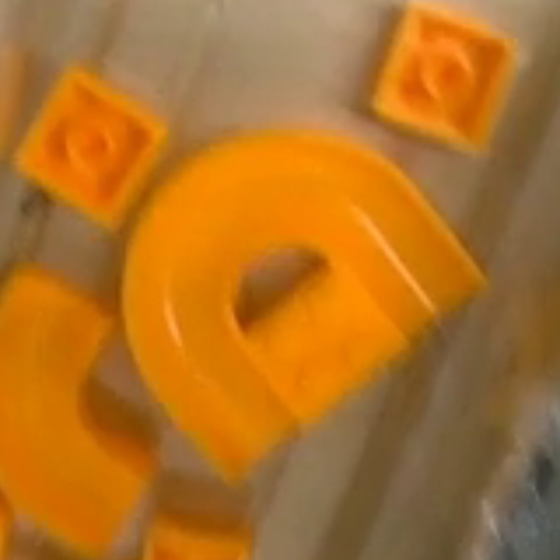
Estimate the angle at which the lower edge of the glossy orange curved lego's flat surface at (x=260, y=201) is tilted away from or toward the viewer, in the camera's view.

2° away.

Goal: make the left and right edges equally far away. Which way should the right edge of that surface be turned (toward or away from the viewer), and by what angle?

Turn it 2° away from the viewer.

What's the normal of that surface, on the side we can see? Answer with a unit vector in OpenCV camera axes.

(-0.02, 0.09, -1.00)

